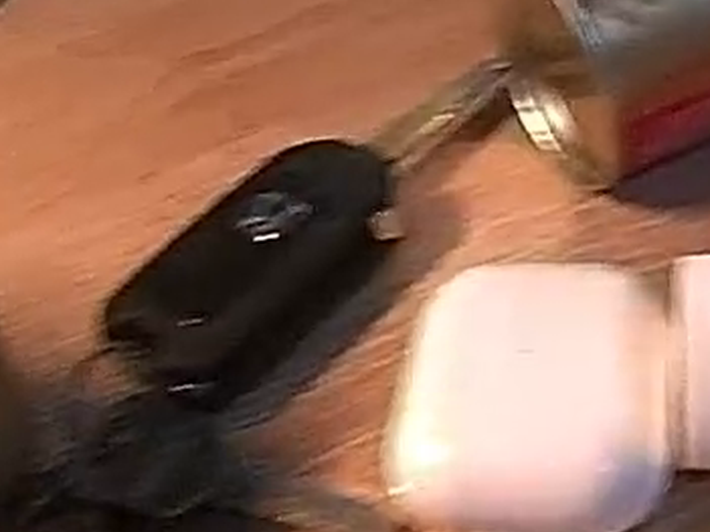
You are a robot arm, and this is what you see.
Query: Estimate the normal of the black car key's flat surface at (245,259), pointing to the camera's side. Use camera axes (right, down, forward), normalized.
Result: [-0.21, -0.71, -0.67]
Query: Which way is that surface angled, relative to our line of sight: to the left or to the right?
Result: To the left
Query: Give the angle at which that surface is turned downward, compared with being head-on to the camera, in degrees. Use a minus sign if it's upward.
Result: -48
